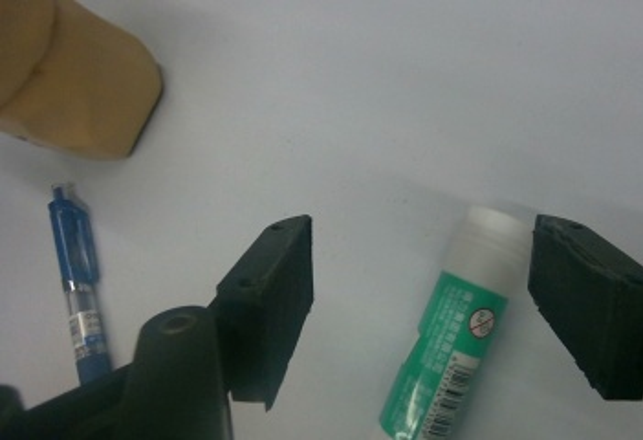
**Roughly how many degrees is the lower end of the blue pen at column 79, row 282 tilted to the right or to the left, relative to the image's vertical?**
8 degrees to the right

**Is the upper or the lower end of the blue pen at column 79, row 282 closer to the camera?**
the lower end

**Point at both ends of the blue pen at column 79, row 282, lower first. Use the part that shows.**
column 93, row 380 and column 65, row 185

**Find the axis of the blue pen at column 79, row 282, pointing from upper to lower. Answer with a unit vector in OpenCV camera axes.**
(0.31, 0.89, -0.34)

